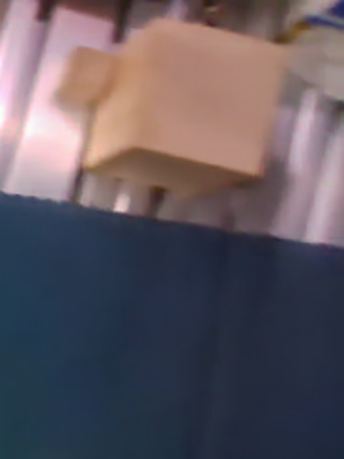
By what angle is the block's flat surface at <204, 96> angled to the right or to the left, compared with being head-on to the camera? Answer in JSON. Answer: {"direction": "right", "degrees": 27}
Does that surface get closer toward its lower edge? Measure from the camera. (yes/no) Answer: Yes.
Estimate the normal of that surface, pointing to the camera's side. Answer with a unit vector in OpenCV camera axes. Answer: x=0.42, y=-0.14, z=-0.90
